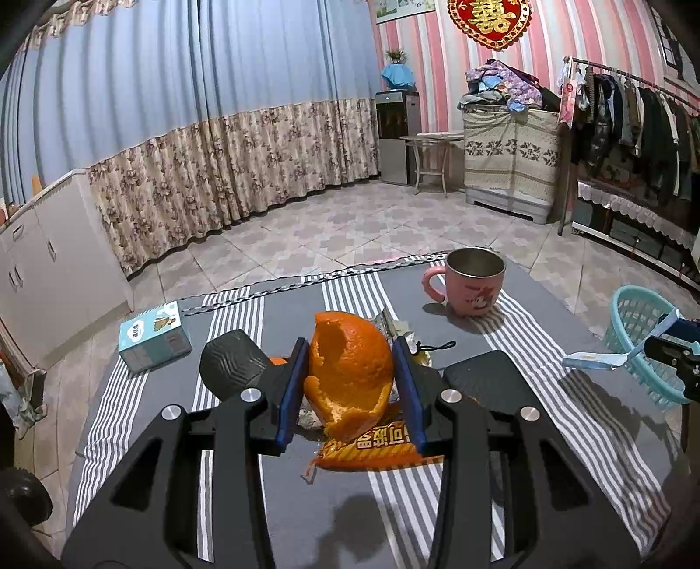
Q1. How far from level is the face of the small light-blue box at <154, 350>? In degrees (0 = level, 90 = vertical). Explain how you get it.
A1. Normal (right, down, forward): [0.59, 0.38, -0.71]
Up: [-0.09, -0.82, -0.57]
Result: 88 deg.

